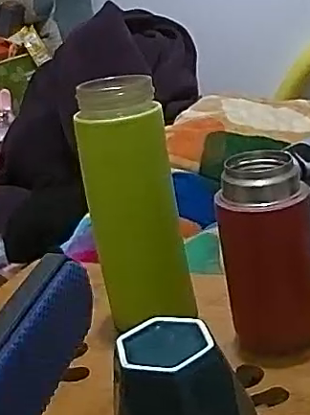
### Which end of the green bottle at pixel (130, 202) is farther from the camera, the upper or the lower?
lower

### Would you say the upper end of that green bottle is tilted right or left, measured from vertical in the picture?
left

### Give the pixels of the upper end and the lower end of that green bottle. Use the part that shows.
(111, 77) and (155, 325)

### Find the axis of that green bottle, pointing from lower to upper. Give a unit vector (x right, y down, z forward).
x=-0.15, y=-0.93, z=-0.34

